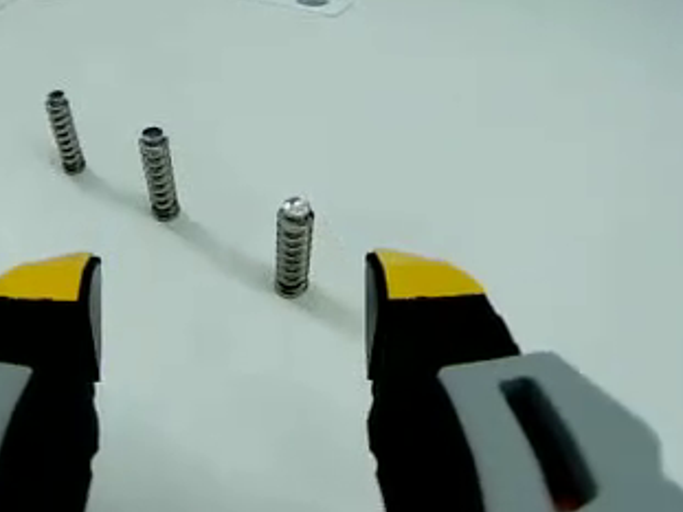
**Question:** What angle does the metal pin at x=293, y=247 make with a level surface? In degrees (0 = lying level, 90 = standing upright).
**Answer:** 89 deg

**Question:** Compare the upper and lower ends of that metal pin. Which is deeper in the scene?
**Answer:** lower

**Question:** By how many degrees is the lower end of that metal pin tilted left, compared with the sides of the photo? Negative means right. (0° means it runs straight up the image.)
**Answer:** 4

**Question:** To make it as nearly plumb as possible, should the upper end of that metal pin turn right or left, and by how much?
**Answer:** 0 deg

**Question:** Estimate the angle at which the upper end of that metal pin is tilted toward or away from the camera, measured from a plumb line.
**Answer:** 1 deg away

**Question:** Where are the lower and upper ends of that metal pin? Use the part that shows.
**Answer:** x=289, y=297 and x=297, y=196

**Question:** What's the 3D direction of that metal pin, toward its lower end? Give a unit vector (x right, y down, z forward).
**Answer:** [-0.10, 0.64, 0.76]

